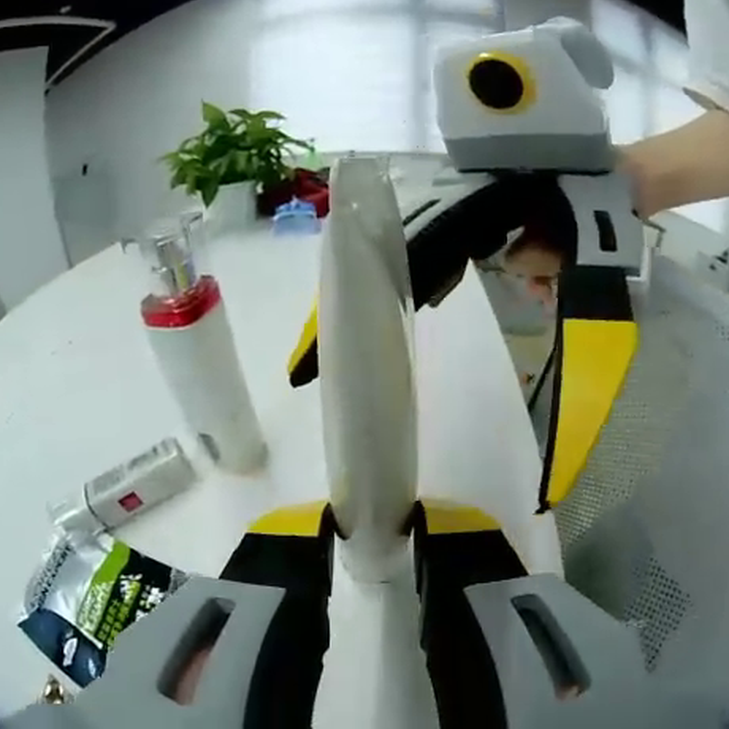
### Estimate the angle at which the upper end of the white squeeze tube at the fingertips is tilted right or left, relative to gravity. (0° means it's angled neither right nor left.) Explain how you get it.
Ends: upper <355, 157>; lower <379, 581>
Axis, lower to upper (right, down, forward): [-0.06, -0.93, -0.35]
Up: [-0.01, -0.80, -0.60]
Result: 3 degrees left

